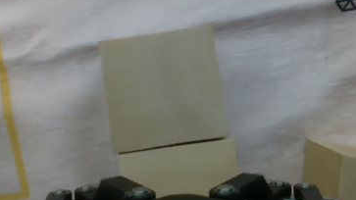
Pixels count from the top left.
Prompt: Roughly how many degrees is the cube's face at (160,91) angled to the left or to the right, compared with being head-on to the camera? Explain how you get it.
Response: Normal (right, down, forward): x=0.04, y=0.05, z=-1.00
Result: 0°

